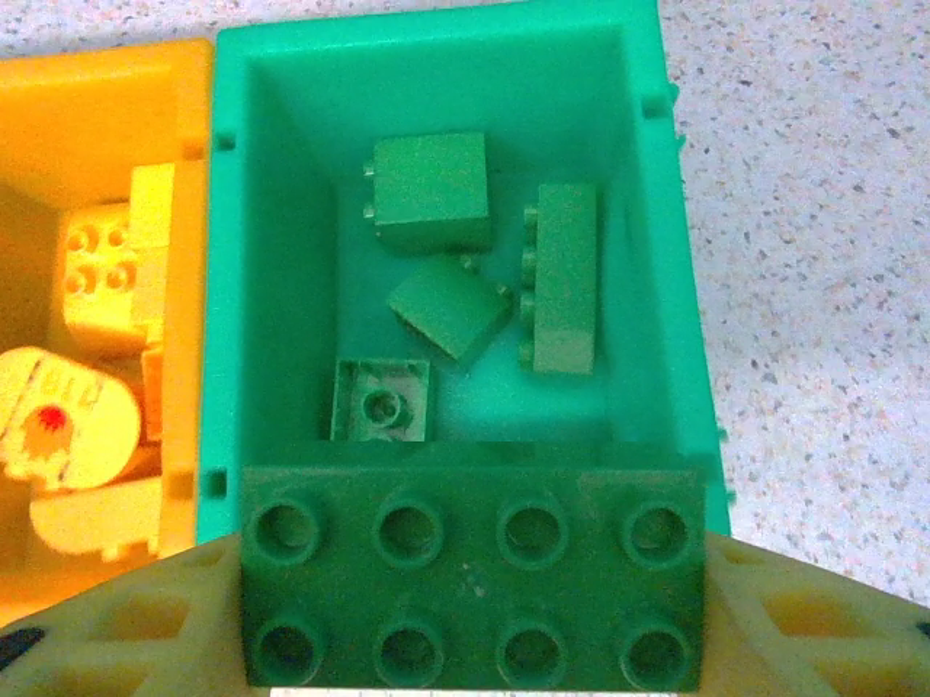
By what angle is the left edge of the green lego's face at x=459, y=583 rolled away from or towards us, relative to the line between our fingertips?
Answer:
1 degree away from us.
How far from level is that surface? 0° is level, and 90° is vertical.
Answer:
14 degrees.
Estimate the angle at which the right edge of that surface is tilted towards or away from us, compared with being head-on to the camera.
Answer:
3 degrees towards us.
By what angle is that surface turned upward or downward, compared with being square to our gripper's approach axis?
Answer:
23 degrees upward.
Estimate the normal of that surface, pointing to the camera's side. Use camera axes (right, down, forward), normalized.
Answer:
(-0.04, 0.05, -1.00)
